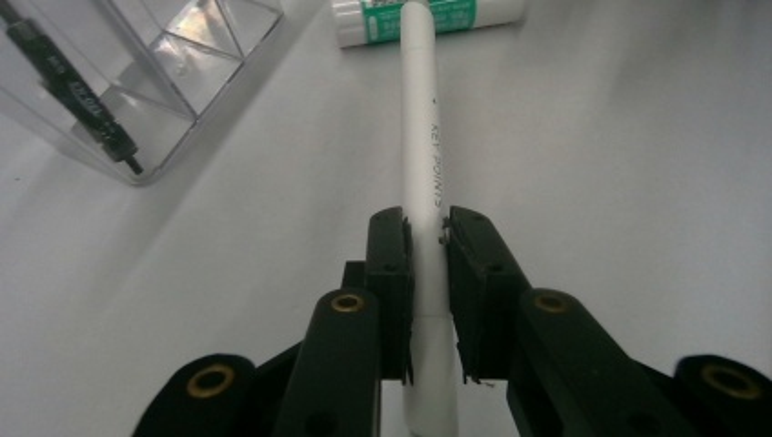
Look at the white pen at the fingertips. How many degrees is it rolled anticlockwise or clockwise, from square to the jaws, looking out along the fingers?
2 deg anticlockwise
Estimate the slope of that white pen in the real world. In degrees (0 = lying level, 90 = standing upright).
6 deg
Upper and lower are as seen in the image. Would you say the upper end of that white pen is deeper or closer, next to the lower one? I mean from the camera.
deeper
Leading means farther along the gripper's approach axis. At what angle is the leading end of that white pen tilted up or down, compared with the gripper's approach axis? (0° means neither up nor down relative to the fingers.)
54 deg up
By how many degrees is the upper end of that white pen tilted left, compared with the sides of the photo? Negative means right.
3
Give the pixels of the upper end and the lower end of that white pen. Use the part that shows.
412,0 and 437,436
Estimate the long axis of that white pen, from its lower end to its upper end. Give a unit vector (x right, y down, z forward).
[-0.02, -0.95, 0.30]
